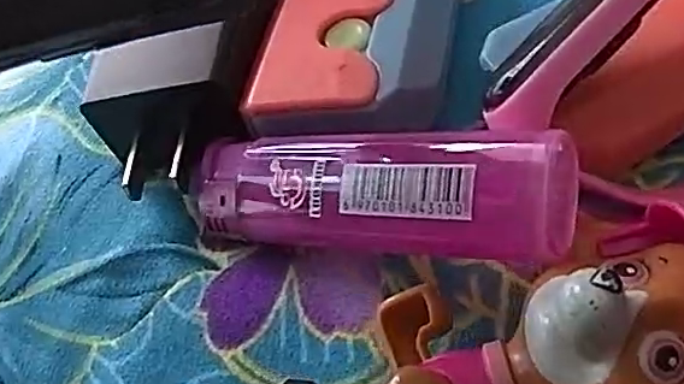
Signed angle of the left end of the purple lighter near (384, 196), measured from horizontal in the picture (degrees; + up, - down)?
2
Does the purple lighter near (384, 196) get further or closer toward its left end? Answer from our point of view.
further
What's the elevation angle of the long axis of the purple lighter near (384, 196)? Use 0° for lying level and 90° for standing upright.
15 degrees
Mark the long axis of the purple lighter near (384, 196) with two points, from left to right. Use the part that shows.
(193, 189) and (577, 202)
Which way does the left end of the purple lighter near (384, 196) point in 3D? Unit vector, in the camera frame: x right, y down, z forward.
(-0.78, -0.02, 0.63)
